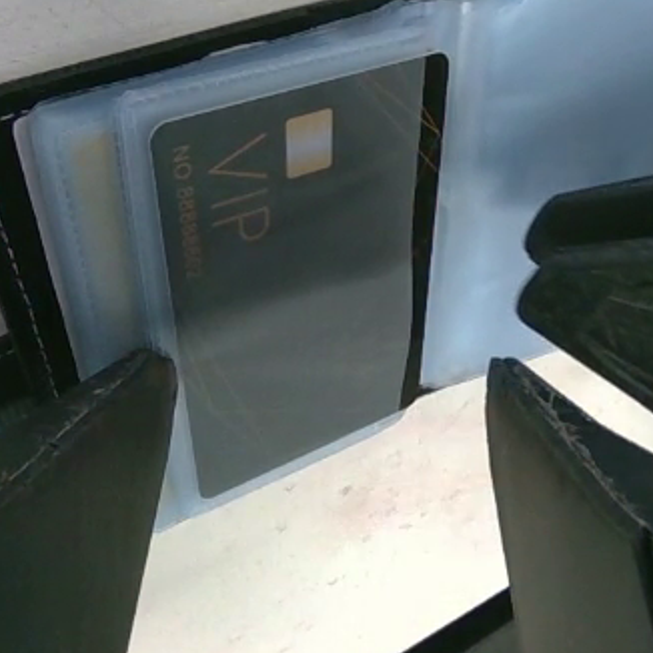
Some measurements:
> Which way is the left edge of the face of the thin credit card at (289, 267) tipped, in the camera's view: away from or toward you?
toward
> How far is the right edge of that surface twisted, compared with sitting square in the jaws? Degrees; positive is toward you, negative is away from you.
-32
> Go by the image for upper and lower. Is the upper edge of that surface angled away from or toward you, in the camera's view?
toward
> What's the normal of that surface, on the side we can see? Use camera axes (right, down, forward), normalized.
[0.50, 0.55, -0.67]
